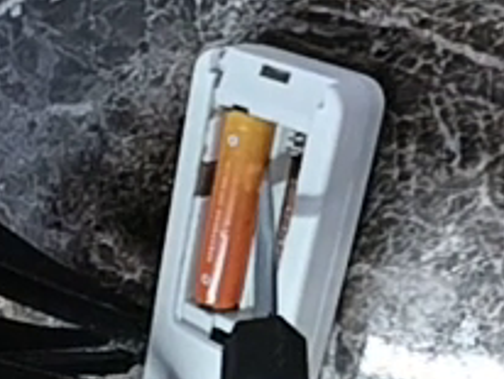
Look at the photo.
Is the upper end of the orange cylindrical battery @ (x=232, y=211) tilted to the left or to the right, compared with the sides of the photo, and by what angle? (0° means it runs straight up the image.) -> Right by 10 degrees
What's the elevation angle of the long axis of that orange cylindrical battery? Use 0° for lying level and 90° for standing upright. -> 1 degree
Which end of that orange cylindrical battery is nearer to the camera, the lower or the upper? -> Upper
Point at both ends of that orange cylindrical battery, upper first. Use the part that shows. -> (x=250, y=113) and (x=214, y=309)
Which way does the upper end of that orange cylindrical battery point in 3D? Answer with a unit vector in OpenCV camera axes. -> x=0.18, y=-0.94, z=-0.28
